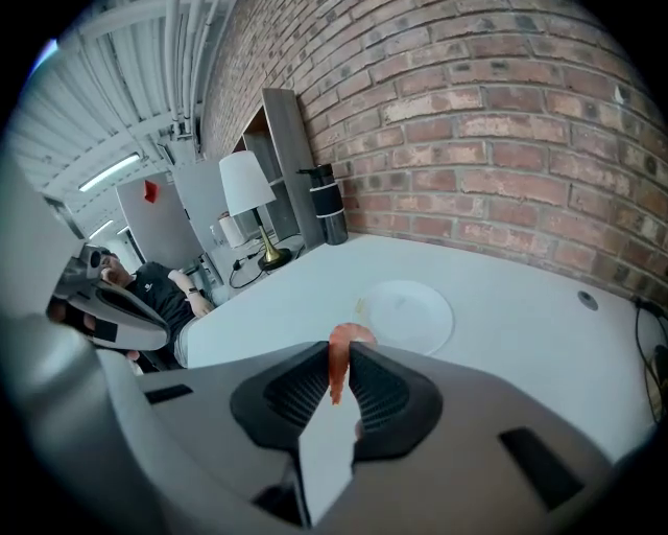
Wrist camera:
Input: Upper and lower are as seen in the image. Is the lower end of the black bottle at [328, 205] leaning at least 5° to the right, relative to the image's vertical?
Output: Yes.
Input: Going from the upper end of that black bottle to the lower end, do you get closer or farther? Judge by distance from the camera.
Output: Farther.
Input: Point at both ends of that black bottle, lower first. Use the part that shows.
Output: [338, 244] and [318, 165]
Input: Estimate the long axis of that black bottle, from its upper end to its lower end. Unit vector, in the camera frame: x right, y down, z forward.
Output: x=0.24, y=0.84, z=0.50
